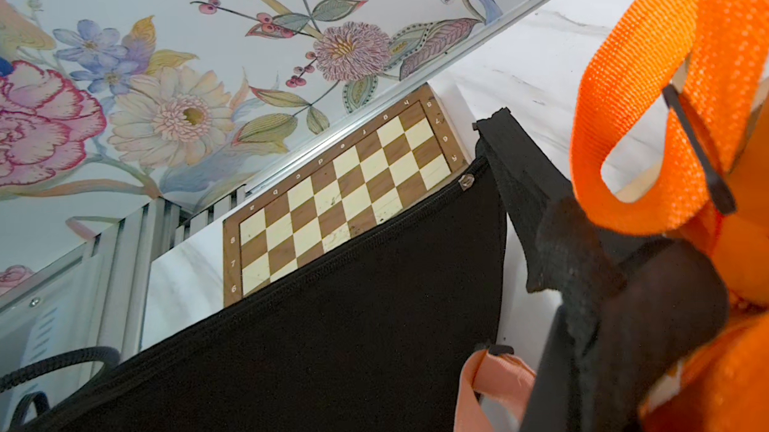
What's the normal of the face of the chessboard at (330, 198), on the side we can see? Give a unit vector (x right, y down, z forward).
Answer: [-0.58, -0.36, -0.73]
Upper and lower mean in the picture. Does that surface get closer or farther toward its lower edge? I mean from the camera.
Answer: closer
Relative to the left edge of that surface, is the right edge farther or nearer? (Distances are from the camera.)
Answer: nearer
